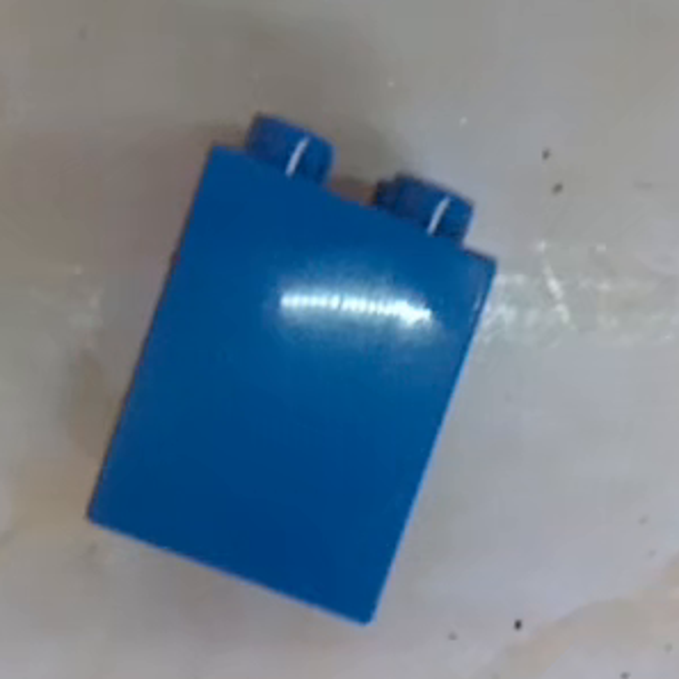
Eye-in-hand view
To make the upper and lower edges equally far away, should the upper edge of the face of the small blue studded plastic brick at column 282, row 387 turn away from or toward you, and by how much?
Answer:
turn it away from me by 5°
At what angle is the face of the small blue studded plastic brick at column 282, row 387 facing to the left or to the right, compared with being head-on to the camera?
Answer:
to the right by 1°
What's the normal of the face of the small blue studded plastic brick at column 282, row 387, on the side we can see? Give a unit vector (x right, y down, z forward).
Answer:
[0.05, 0.06, -1.00]
